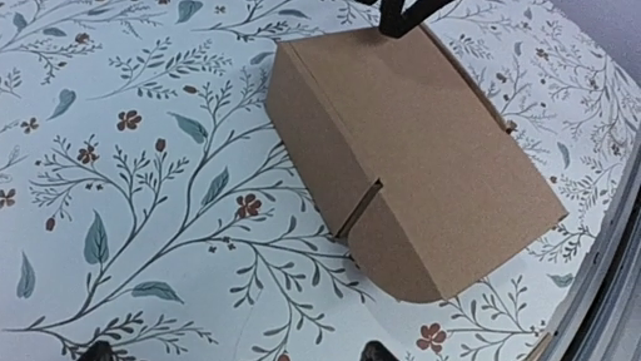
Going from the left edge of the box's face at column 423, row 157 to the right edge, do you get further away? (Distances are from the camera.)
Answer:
Yes.
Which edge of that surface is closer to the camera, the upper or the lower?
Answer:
Lower.
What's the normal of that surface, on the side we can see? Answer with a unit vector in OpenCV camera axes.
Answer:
[0.23, -0.51, -0.83]
